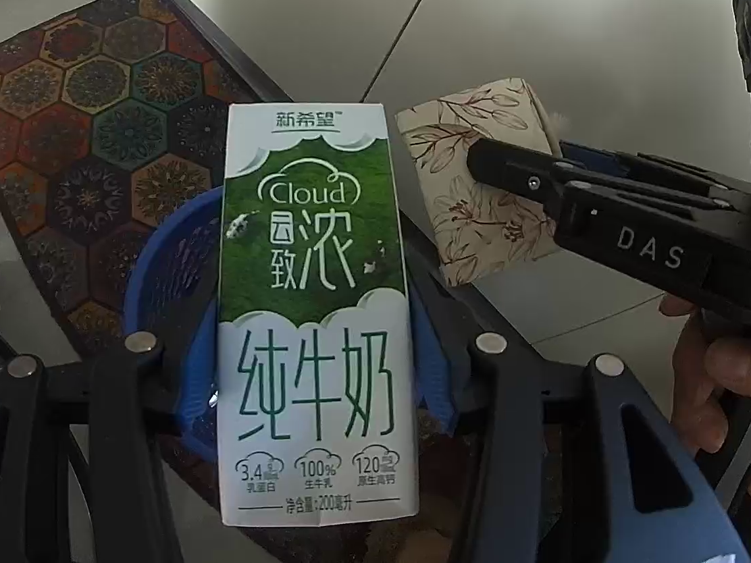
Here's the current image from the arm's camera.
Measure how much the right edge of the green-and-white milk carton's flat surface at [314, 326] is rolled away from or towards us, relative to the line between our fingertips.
Away by 3 degrees
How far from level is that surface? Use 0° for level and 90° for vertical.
13 degrees
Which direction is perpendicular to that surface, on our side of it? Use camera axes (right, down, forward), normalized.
[0.21, -0.20, -0.96]
